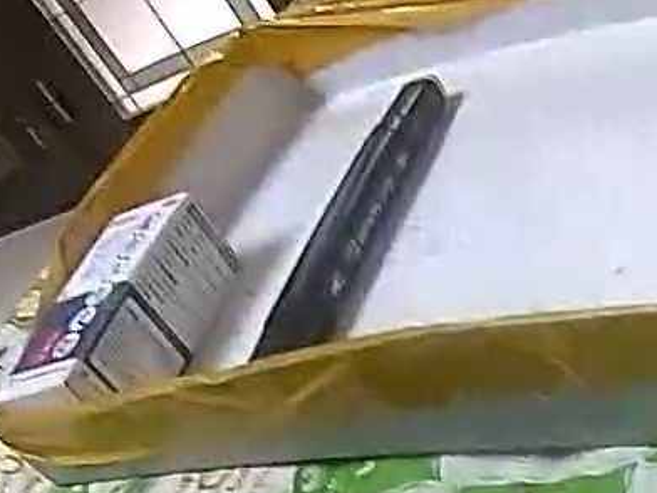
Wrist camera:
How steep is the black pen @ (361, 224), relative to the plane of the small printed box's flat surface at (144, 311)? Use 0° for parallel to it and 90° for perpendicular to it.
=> 1 degree.
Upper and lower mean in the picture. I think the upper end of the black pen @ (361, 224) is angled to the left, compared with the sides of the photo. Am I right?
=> No.
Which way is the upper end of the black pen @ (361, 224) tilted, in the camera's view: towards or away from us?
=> Away from us.
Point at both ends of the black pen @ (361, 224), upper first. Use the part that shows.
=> (444, 83) and (284, 370)
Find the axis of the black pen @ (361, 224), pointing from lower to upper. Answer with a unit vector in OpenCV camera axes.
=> x=0.35, y=-0.66, z=0.66
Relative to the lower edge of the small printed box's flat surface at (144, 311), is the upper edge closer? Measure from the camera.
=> No.
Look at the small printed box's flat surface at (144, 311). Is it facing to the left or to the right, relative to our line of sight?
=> To the right.
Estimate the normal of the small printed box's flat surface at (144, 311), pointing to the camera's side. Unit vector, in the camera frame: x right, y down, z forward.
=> x=0.76, y=-0.19, z=-0.62
